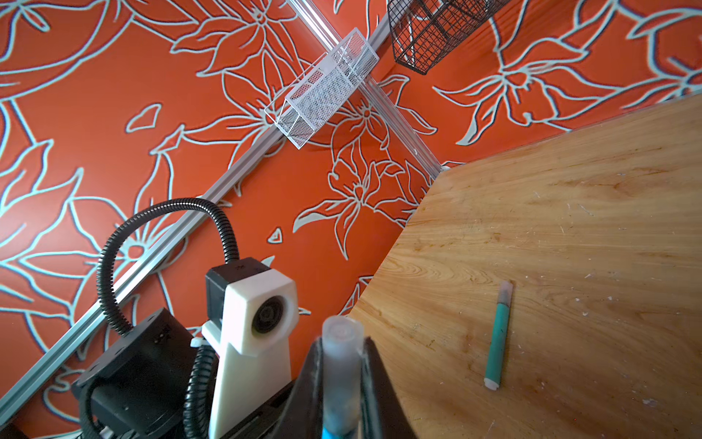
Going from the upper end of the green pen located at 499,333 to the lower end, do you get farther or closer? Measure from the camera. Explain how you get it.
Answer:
Ends: lower 490,389; upper 507,281
Axis, upper to lower (right, down, forward): (-0.47, 0.71, -0.52)
Result: Closer
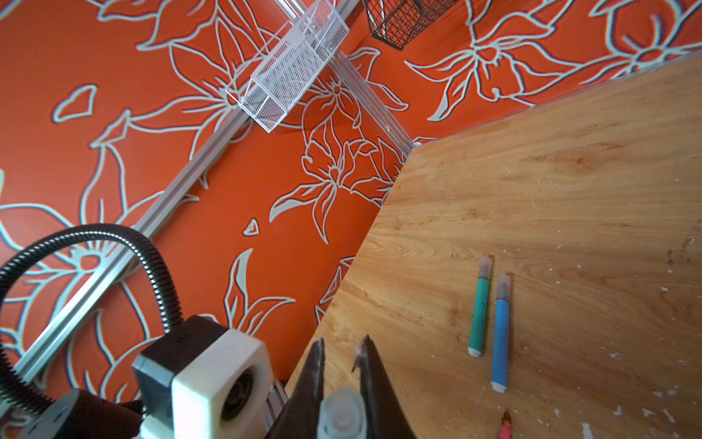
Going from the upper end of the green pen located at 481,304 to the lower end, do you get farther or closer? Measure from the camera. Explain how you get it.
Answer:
Ends: lower 474,356; upper 486,256
Axis, upper to lower (right, down, forward): (-0.38, 0.79, -0.48)
Result: Closer
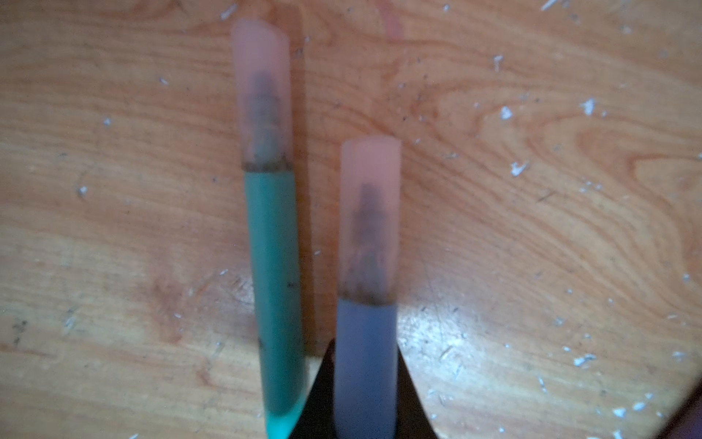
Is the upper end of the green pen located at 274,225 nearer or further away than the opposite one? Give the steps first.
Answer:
Ends: upper 266,22; lower 284,438
Axis, lower to upper (right, down, forward): (0.01, -0.98, -0.20)
Result: Nearer
